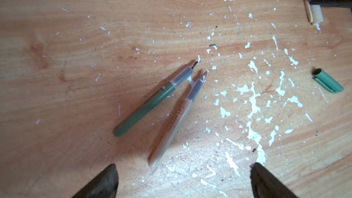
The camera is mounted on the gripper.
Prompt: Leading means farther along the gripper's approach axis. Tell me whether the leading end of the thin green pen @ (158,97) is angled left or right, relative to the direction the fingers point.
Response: Right.

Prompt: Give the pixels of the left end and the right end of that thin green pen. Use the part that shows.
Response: (113,135) and (198,63)

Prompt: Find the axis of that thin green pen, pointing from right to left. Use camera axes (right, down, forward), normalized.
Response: x=-0.76, y=0.63, z=-0.16

